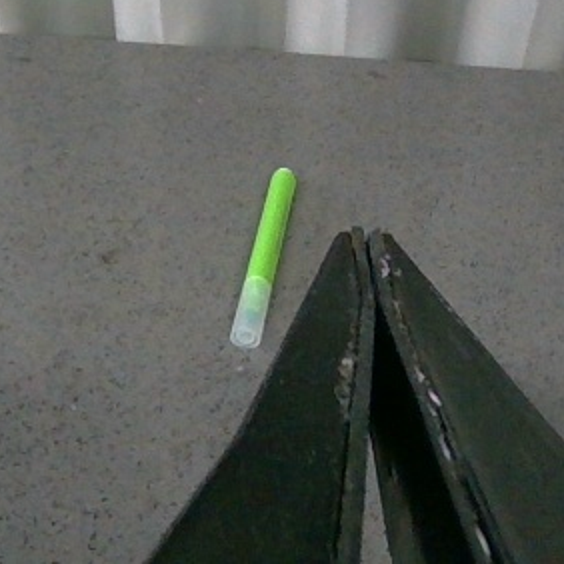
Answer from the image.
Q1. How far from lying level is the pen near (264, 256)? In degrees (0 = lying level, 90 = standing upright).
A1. 0 degrees

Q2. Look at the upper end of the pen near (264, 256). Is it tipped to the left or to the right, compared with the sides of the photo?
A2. right

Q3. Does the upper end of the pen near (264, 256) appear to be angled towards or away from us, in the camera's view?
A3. away

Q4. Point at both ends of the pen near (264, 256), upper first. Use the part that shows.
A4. (286, 168) and (242, 347)

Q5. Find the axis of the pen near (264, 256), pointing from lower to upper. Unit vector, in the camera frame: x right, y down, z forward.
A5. [0.15, -0.68, 0.72]

